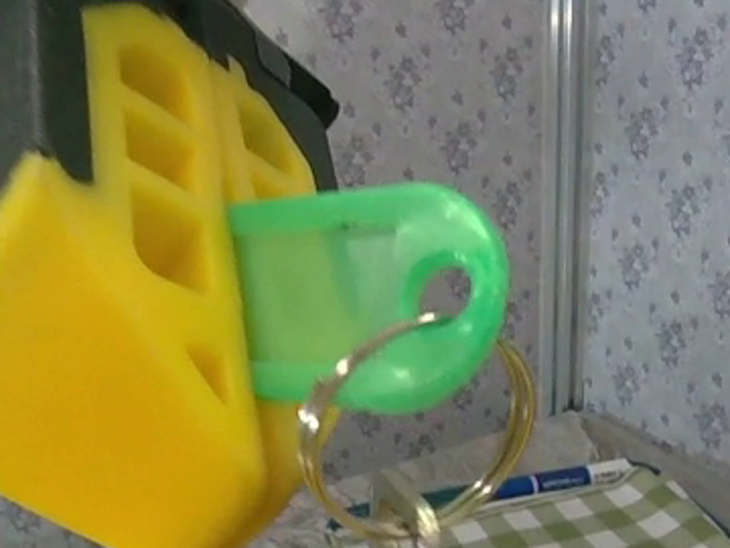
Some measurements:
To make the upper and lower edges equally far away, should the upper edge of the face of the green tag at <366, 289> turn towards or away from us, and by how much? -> Turn it towards us by 16 deg
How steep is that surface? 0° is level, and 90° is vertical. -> 60 deg
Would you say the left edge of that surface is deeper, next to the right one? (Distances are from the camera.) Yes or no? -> Yes
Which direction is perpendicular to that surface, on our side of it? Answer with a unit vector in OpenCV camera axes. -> [-0.61, -0.24, -0.75]
